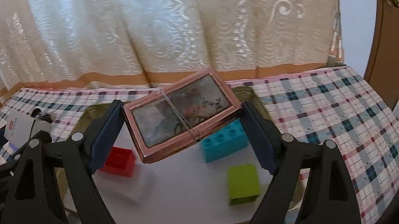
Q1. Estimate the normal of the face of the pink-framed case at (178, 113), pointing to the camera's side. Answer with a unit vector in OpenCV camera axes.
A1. x=0.08, y=-0.33, z=-0.94

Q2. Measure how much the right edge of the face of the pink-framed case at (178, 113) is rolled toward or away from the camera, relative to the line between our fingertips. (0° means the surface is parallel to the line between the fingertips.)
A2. Toward the camera by 1°

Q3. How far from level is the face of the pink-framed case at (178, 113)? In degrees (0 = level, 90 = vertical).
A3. 29°

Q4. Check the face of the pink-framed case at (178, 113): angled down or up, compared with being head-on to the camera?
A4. Up

